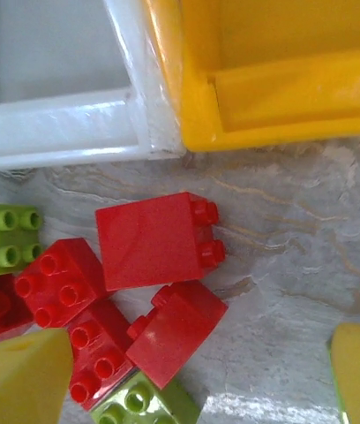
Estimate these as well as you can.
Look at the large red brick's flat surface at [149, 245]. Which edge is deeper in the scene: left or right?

the left edge

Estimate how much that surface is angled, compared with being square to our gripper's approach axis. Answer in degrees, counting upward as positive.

28

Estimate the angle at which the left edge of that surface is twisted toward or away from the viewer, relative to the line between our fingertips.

14 degrees away from the viewer

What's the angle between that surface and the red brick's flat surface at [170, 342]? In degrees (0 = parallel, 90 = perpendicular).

4 degrees

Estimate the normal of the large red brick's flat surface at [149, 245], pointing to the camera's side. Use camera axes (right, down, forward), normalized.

[-0.30, -0.05, -0.95]

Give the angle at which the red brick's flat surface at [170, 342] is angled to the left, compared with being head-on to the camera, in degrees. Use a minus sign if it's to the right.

16

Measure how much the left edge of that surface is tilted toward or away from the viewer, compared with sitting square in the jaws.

11 degrees away from the viewer

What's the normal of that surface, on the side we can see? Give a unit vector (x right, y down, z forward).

[-0.25, -0.01, -0.97]

